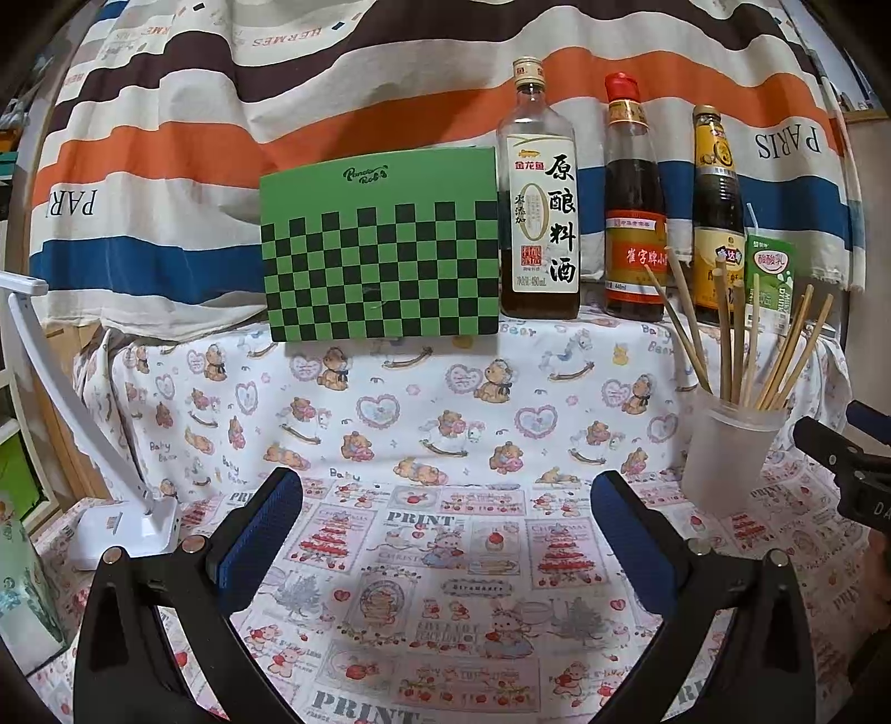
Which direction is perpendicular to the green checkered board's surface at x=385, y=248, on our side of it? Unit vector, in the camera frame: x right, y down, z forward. x=-0.03, y=0.33, z=-0.94
